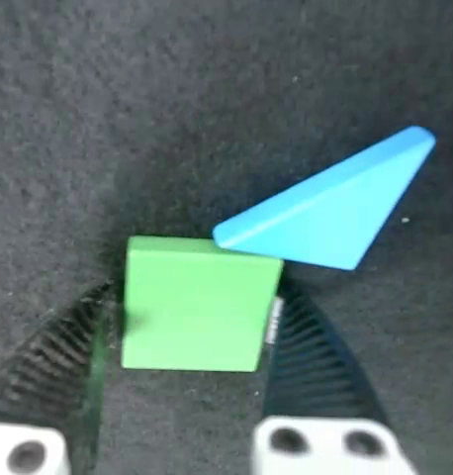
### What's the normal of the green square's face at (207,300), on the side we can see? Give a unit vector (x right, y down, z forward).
[0.12, 0.49, -0.86]

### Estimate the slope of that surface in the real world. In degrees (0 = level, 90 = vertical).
2 deg

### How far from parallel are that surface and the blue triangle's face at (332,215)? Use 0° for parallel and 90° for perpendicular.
3 deg

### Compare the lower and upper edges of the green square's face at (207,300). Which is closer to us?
the upper edge

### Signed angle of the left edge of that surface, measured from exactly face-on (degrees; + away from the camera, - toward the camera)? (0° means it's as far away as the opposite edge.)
-5

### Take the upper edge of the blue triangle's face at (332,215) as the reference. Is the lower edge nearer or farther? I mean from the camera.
farther

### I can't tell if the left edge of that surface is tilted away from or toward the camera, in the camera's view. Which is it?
toward the camera

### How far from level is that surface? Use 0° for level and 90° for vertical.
6 deg

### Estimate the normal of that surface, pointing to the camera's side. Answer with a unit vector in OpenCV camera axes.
[0.13, 0.54, -0.83]

